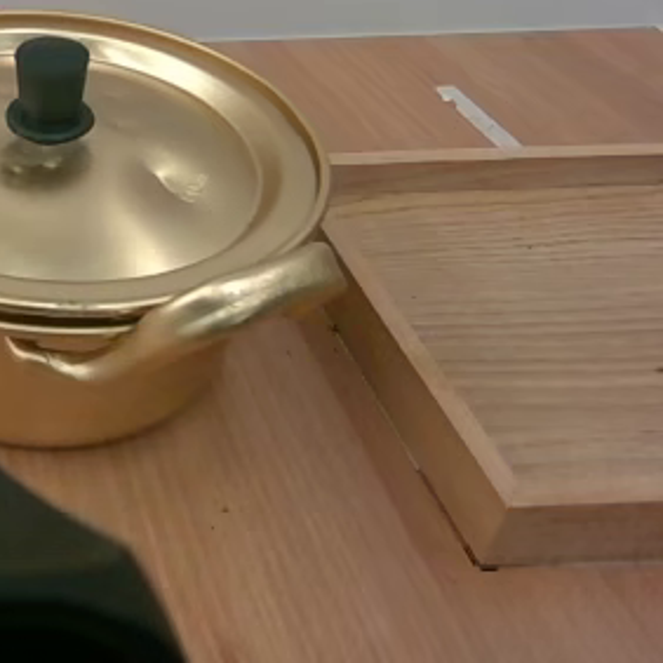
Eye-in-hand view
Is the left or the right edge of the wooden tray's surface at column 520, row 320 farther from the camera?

right

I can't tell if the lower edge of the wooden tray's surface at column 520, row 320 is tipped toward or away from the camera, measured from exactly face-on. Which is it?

toward

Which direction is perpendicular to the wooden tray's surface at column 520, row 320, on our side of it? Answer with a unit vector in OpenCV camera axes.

[0.23, -0.73, -0.65]

